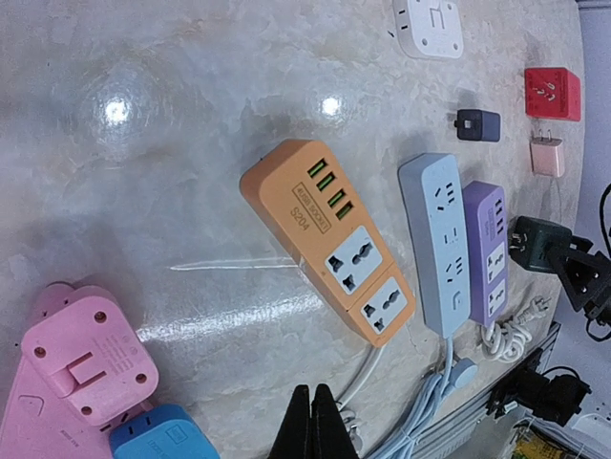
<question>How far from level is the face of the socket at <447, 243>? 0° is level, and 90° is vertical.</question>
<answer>0°</answer>
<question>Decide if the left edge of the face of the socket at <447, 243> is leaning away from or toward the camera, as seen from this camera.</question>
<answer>toward the camera</answer>
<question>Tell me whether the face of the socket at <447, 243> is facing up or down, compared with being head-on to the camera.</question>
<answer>down</answer>
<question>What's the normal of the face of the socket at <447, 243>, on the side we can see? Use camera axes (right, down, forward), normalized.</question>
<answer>(0.47, 0.23, -0.85)</answer>
